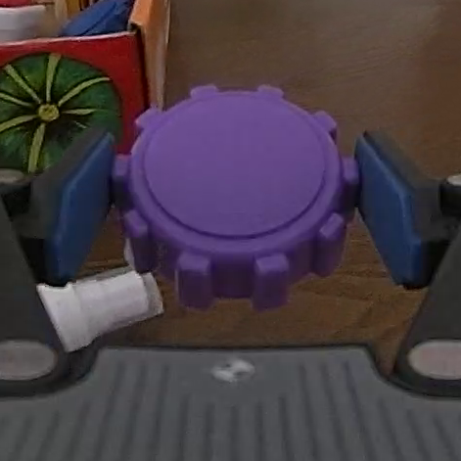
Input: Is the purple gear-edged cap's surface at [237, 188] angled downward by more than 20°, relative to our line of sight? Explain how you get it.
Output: Normal (right, down, forward): [0.02, -0.52, -0.85]
Result: No
